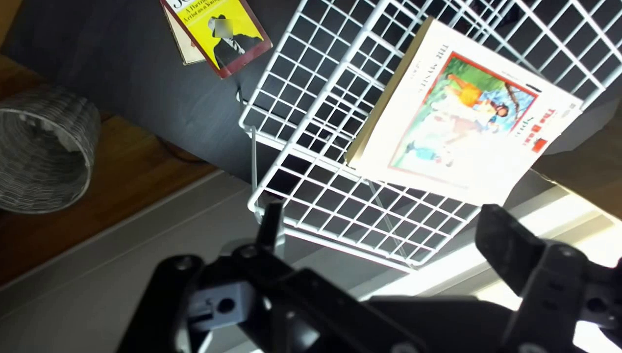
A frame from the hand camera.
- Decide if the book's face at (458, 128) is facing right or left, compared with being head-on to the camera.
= right
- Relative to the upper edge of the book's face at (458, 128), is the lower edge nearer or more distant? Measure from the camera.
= more distant
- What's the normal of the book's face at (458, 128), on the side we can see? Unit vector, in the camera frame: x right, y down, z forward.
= (0.25, 0.53, -0.81)
